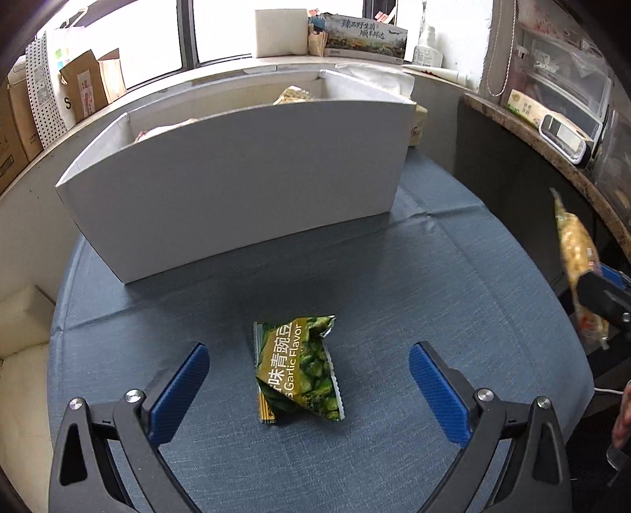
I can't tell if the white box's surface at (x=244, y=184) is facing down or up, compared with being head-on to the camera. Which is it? Down
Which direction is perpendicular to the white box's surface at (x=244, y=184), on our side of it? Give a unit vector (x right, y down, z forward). (0.36, 0.73, -0.58)
